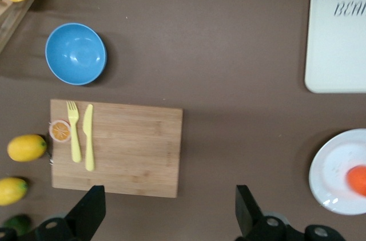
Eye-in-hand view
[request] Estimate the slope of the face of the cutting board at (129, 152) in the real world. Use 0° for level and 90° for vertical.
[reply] 0 degrees
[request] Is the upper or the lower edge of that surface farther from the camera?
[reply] The lower edge
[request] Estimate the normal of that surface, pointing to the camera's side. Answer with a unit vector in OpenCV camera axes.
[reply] x=-0.02, y=0.22, z=-0.97
